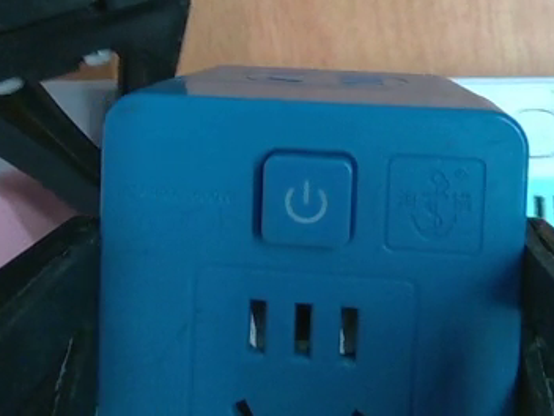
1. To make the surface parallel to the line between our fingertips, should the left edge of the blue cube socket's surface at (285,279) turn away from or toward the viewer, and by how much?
Turn it 2° toward the viewer.
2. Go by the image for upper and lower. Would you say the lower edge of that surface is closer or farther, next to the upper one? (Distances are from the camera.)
Farther.
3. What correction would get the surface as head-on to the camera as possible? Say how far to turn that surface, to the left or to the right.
Turn it 5° right.
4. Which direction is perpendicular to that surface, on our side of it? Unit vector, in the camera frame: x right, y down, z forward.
[-0.09, 0.27, -0.96]
